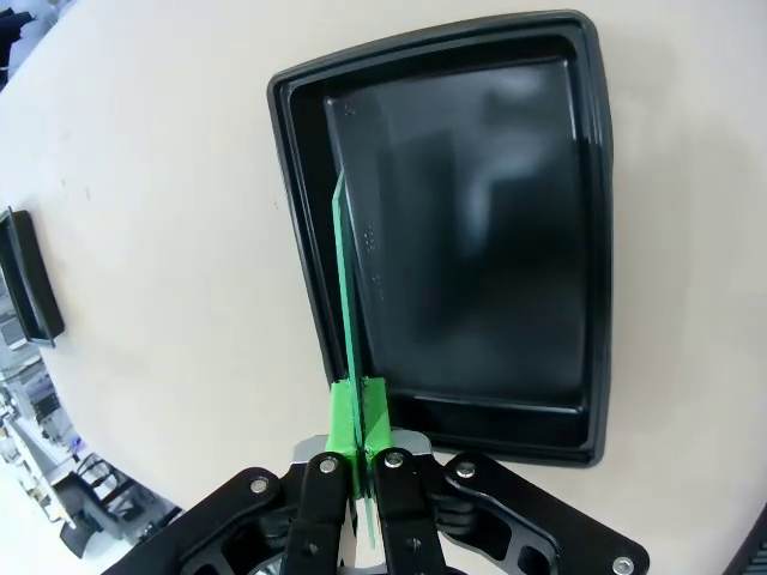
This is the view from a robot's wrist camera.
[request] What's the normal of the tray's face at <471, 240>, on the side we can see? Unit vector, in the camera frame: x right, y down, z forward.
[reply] [-0.43, 0.34, -0.83]
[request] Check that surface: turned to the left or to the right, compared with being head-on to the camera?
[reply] Left
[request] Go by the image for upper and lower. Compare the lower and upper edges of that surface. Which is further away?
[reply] Lower
